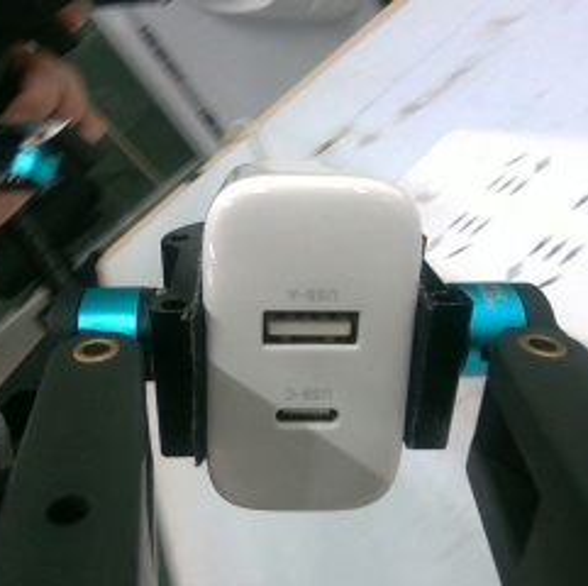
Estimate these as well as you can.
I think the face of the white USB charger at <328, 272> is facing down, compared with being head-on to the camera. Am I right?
Yes
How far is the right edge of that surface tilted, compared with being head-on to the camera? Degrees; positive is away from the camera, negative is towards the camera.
7
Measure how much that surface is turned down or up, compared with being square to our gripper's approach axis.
3 deg up
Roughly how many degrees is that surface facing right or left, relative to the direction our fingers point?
2 deg left
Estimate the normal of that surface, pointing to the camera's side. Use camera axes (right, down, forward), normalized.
(0.06, 0.26, -0.96)
